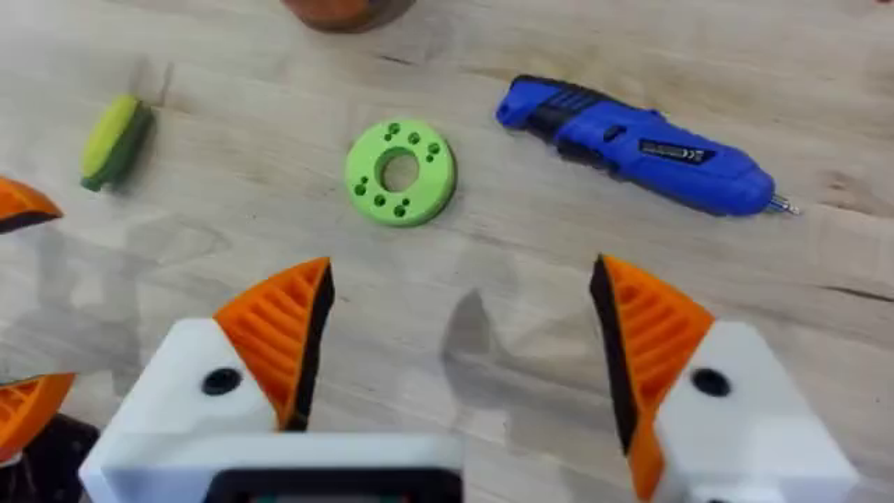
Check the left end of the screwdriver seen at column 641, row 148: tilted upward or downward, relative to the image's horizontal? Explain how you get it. Ends: left column 504, row 92; right column 799, row 213
Result: Upward.
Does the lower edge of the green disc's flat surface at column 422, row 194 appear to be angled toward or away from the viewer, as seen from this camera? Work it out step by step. Normal (right, down, forward): [-0.18, -0.12, -0.98]
Result: Toward the viewer.
